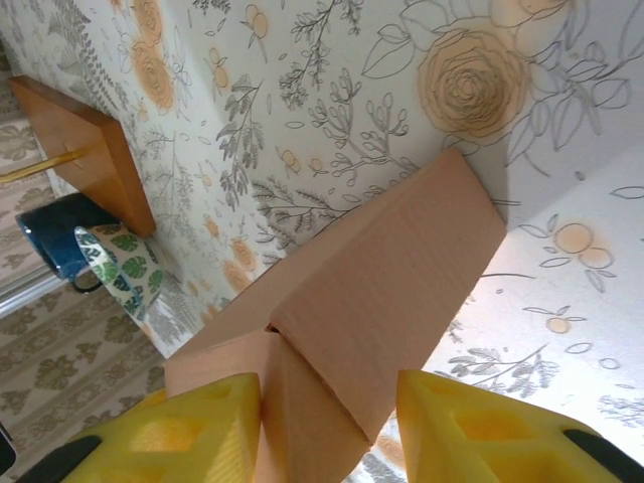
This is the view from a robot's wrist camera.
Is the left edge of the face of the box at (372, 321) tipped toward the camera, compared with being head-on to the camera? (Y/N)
Y

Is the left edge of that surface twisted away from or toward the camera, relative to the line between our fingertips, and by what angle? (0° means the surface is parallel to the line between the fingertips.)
33° toward

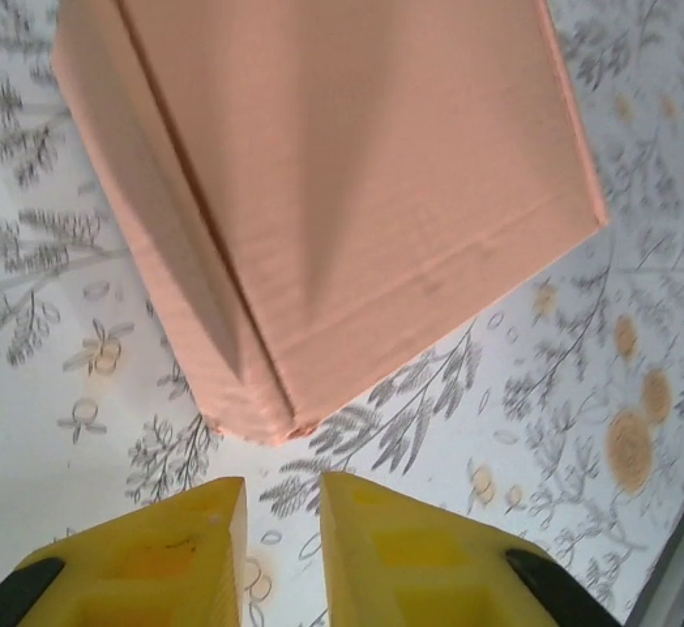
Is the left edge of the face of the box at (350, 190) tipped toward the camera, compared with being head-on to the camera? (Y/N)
Y

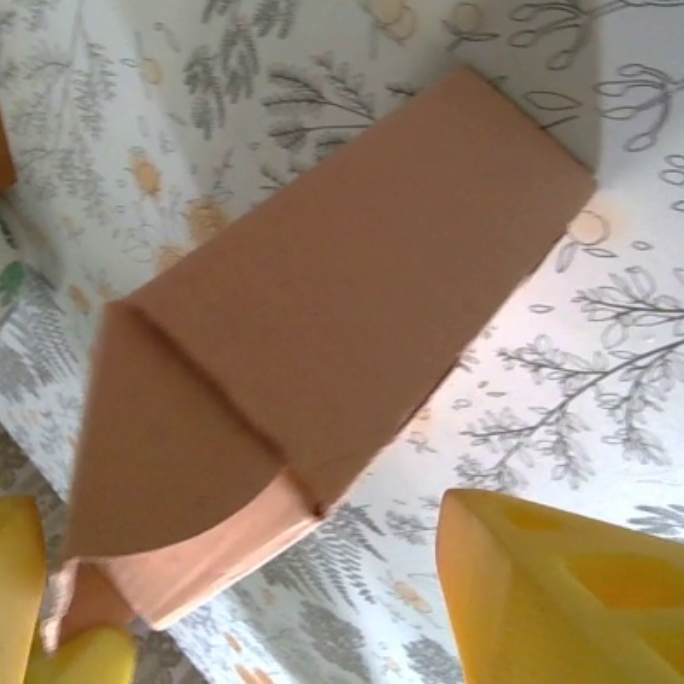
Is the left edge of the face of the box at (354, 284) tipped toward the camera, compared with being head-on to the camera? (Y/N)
Y

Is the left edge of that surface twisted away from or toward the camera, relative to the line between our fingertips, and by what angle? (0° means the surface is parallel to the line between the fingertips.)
16° toward

